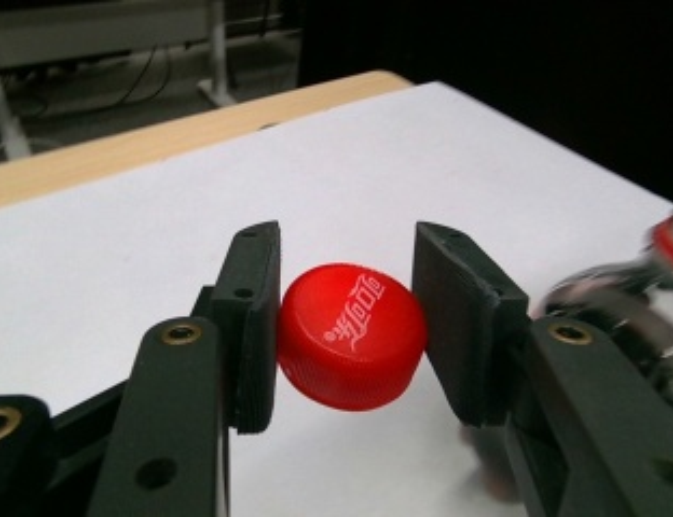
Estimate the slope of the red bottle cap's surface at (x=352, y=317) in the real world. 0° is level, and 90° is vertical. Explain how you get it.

Normal (right, down, forward): (0.18, -0.71, -0.68)
Up: (0.13, -0.69, -0.71)
Result: 4°

